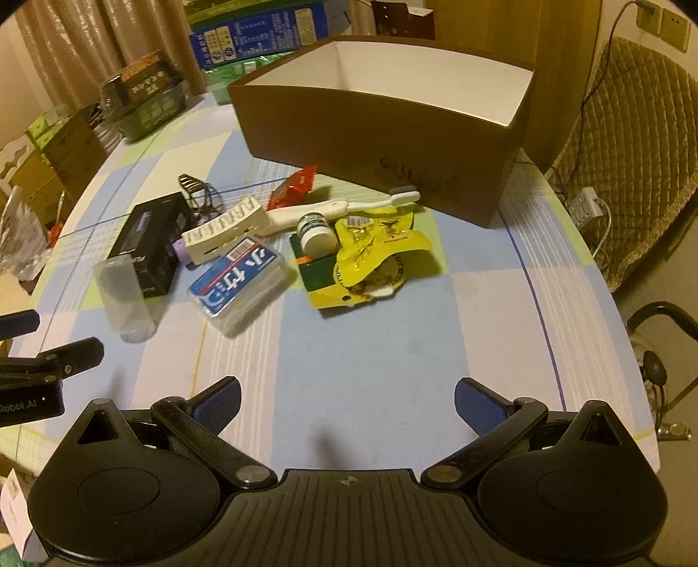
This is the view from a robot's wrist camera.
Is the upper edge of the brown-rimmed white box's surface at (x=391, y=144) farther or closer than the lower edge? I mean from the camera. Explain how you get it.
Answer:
Normal (right, down, forward): [-0.54, 0.74, -0.41]
Result: closer
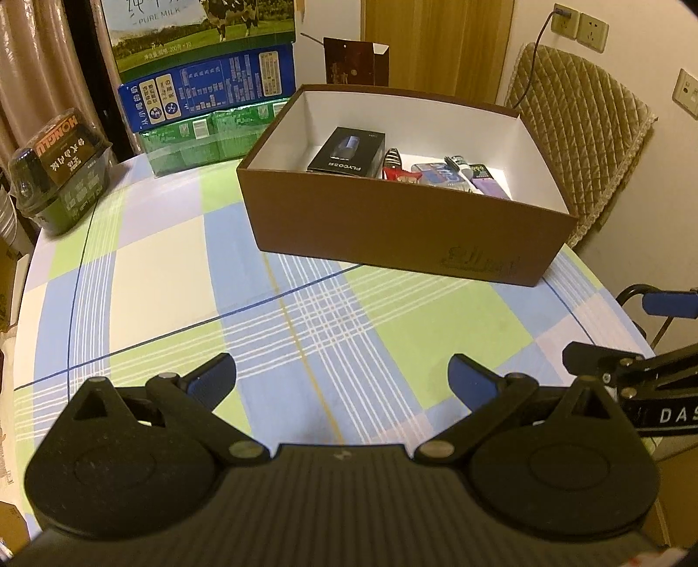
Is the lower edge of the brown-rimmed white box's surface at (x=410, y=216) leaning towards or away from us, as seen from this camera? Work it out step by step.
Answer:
Normal (right, down, forward): [-0.17, 0.81, -0.57]
Result: away from us
